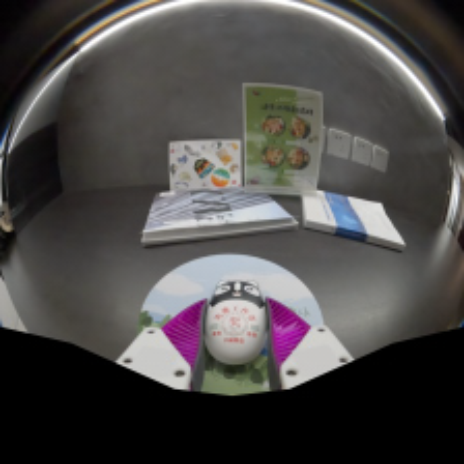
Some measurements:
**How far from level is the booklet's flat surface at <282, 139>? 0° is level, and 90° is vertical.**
90°

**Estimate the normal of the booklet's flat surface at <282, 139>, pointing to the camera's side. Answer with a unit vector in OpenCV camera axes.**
(-0.09, 0.53, -0.84)

